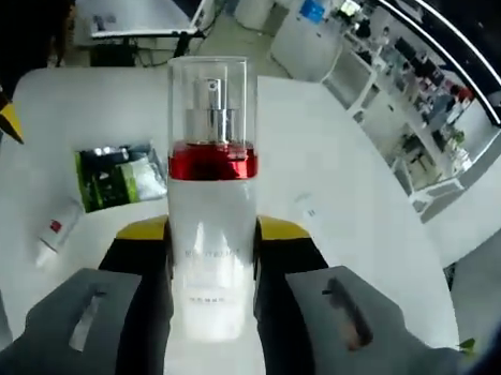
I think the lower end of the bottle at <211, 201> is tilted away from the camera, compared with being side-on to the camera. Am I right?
Yes

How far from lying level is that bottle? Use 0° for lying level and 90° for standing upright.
42 degrees

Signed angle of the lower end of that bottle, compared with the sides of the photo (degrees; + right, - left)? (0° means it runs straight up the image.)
1

